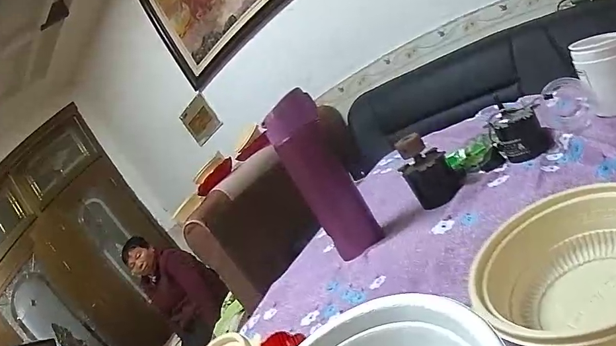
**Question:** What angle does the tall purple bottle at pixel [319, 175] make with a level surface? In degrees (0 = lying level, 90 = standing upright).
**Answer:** 82°

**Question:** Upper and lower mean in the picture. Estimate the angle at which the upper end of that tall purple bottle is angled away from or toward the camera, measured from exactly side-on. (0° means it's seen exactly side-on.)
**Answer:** toward the camera by 3°

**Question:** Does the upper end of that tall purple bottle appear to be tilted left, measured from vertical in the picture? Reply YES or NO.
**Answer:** YES

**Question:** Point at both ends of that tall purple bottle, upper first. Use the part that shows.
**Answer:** [276, 99] and [364, 252]

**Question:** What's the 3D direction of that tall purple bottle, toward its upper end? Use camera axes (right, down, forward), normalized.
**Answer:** (-0.52, -0.86, -0.03)

